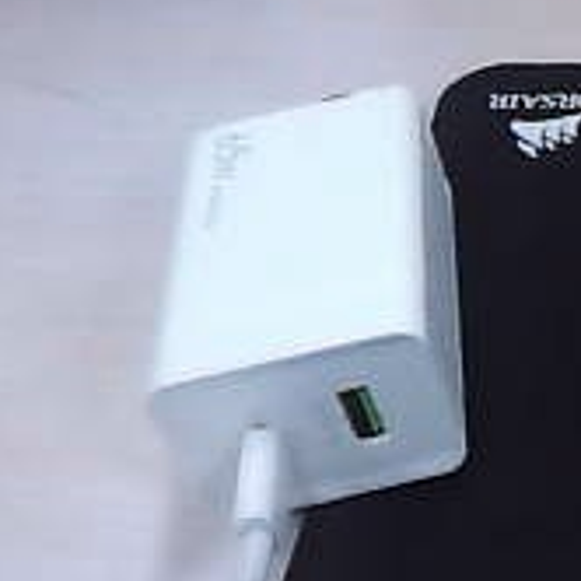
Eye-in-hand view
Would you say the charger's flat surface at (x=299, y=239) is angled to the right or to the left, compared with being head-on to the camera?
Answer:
Left.
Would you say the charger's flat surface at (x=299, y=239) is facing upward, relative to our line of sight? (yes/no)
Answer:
Yes.
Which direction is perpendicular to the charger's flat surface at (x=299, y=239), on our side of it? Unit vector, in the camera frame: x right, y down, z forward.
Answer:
(-0.28, -0.74, -0.61)
